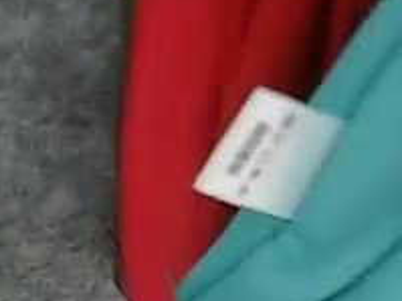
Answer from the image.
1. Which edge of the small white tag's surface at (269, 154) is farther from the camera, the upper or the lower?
lower
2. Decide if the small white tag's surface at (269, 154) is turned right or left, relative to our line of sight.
right
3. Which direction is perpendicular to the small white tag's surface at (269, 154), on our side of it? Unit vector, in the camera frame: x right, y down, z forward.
x=0.55, y=0.39, z=-0.74
